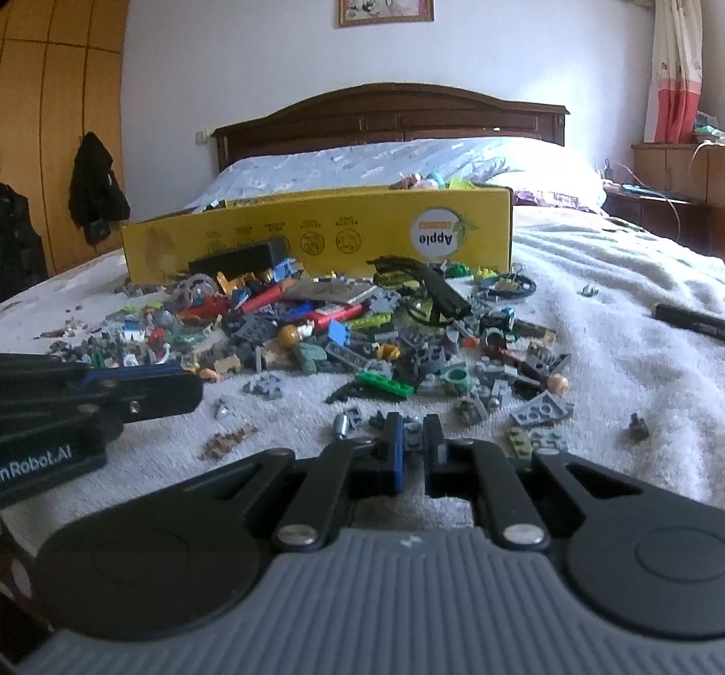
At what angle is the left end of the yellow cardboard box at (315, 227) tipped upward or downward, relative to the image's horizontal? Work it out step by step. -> Ends: left (123, 246); right (512, 227)
Result: downward by 3 degrees
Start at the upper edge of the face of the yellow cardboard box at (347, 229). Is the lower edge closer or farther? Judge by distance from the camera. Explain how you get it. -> Normal (right, down, forward): x=-0.14, y=0.49, z=-0.86
Result: farther
